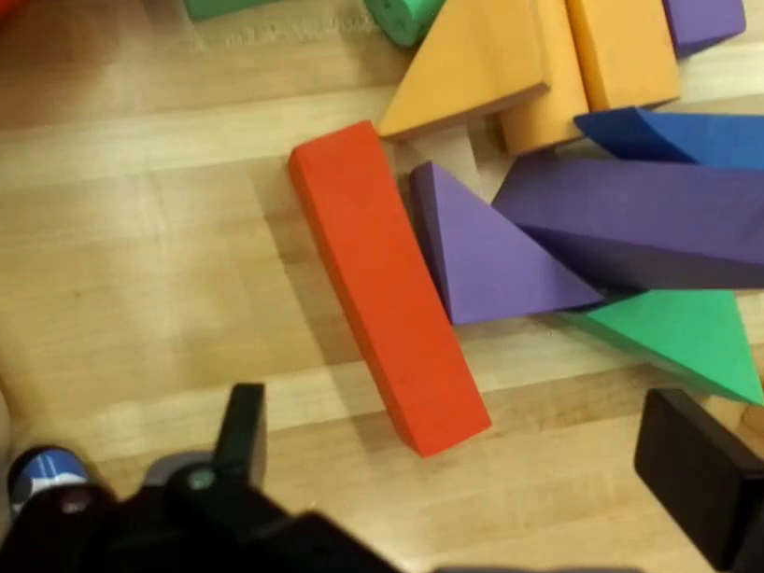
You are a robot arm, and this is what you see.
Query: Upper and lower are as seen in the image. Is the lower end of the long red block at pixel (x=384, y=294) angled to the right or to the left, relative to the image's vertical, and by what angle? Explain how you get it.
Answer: Ends: lower (x=446, y=449); upper (x=322, y=136)
Result: 22° right
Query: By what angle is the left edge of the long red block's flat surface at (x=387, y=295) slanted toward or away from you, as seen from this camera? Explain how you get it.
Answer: Normal (right, down, forward): x=0.15, y=0.00, z=-0.99
Result: 9° toward
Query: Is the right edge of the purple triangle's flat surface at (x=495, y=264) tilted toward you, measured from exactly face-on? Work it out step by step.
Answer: Normal (right, down, forward): x=0.22, y=-0.04, z=-0.97
Result: no
